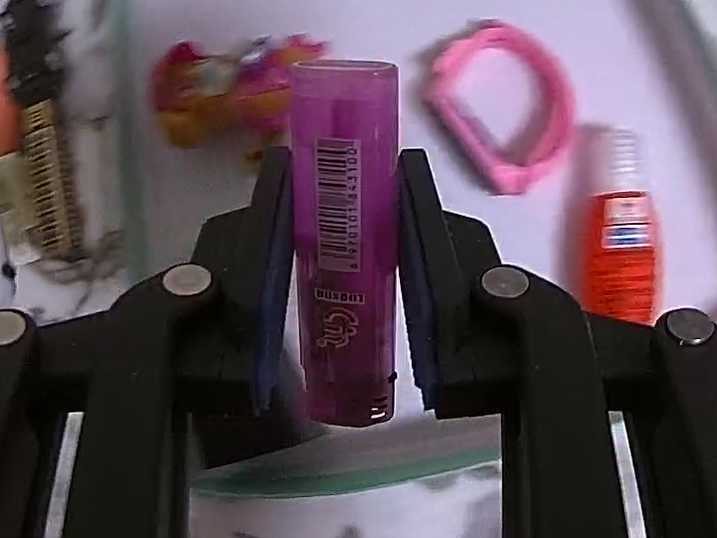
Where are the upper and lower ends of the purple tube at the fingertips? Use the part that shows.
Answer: (346, 60) and (348, 426)
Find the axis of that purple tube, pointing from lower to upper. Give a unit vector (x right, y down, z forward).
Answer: (0.00, -0.89, -0.45)
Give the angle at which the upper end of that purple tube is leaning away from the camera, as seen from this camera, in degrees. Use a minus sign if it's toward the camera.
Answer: -27
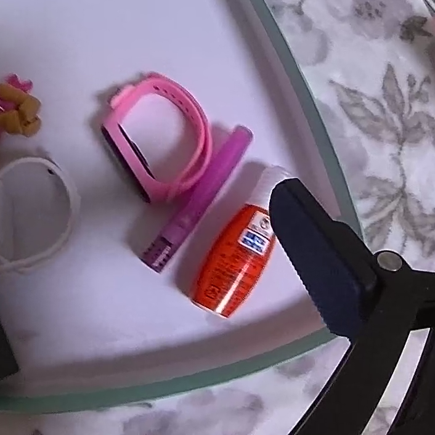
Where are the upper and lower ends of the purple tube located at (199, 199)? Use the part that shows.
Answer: (245, 127) and (149, 267)
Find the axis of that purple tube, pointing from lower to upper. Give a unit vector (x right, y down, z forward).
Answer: (0.54, -0.82, 0.20)
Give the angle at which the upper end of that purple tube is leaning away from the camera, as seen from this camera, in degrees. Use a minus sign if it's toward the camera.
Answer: 13
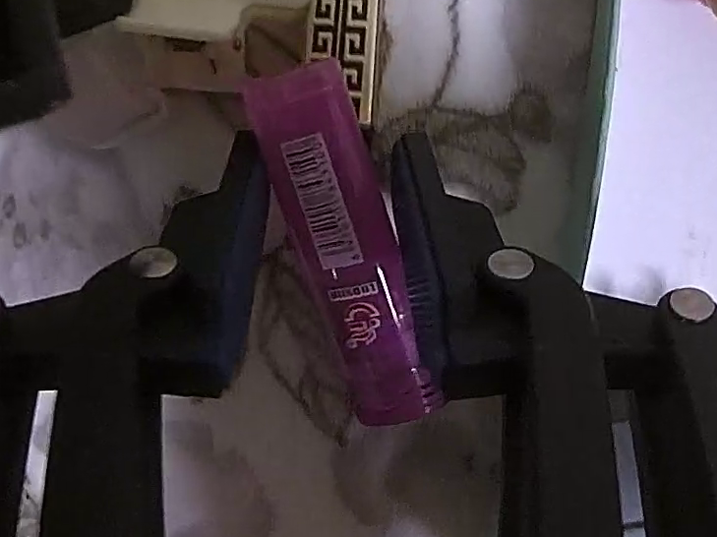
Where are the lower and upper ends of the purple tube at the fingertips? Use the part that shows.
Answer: (406, 421) and (287, 68)
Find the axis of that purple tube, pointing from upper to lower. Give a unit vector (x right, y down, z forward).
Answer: (0.30, 0.91, 0.30)
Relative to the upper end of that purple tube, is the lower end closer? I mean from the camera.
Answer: No
